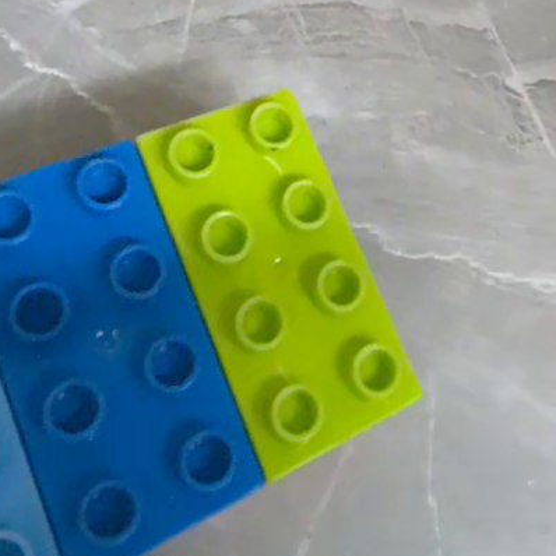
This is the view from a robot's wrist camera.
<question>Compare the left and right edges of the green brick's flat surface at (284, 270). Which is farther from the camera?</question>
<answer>right</answer>
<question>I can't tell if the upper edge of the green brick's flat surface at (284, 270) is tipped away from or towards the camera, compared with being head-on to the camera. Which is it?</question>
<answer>away</answer>
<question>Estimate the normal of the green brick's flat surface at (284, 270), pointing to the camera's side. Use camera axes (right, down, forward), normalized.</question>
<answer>x=0.19, y=-0.24, z=-0.95</answer>
